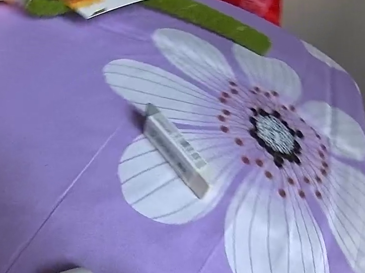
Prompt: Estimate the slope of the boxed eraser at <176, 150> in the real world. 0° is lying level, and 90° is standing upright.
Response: 3°

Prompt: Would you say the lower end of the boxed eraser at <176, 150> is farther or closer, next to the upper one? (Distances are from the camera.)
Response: closer

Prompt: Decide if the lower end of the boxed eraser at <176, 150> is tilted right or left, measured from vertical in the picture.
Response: right

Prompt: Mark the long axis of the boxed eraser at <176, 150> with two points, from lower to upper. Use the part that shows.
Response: <209, 194> and <141, 108>

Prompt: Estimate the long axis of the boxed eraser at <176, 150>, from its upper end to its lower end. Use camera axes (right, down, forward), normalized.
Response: (0.60, 0.72, -0.36)

